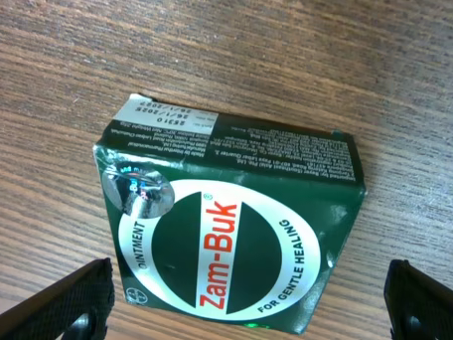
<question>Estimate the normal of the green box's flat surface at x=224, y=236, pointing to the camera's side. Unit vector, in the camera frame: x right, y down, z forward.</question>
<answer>x=-0.14, y=0.50, z=-0.86</answer>
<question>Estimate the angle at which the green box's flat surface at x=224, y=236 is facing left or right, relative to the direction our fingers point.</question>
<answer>4 deg left</answer>
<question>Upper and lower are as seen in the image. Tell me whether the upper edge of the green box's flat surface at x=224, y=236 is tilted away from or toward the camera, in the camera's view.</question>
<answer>toward</answer>
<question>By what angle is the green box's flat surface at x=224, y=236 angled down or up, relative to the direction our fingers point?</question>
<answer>3 deg down</answer>
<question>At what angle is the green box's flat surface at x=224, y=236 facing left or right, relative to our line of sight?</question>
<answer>11 deg left</answer>
